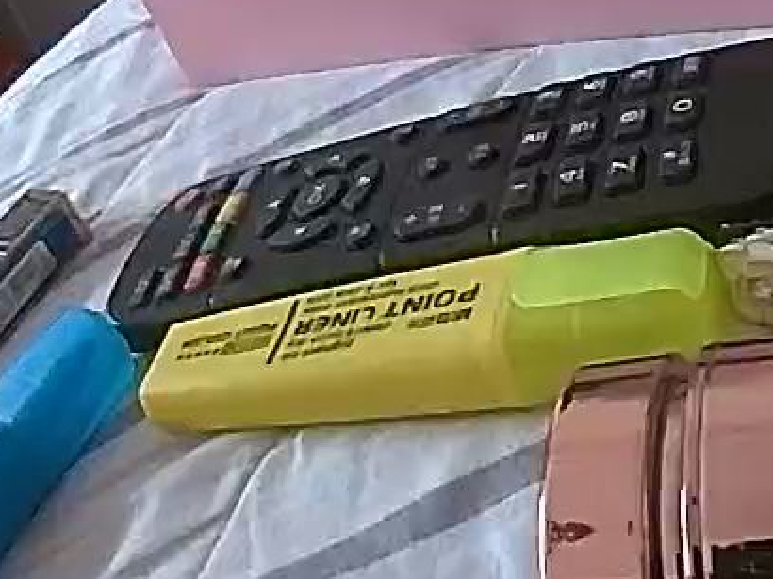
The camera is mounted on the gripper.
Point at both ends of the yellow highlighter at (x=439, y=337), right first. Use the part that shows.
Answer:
(x=745, y=283) and (x=138, y=394)
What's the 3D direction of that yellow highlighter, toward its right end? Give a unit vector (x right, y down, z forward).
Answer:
[0.84, -0.17, -0.51]
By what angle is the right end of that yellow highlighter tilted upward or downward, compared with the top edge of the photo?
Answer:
10 degrees upward
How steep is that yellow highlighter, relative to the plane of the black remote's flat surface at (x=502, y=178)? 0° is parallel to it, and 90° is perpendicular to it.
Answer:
1 degree
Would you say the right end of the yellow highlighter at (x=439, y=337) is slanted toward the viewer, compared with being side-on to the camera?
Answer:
yes
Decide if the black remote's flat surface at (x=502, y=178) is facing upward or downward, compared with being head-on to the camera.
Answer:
upward
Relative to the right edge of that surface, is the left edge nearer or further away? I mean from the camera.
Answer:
further away
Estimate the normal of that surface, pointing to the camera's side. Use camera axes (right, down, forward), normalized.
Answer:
[-0.46, -0.68, -0.56]
